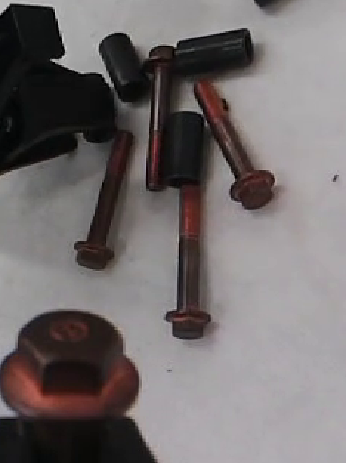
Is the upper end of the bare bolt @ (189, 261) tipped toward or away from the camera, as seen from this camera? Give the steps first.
Ends: upper (191, 184); lower (188, 339)
Axis, lower to upper (right, down, forward): (0.03, -0.91, 0.41)
Result: Away from the camera.
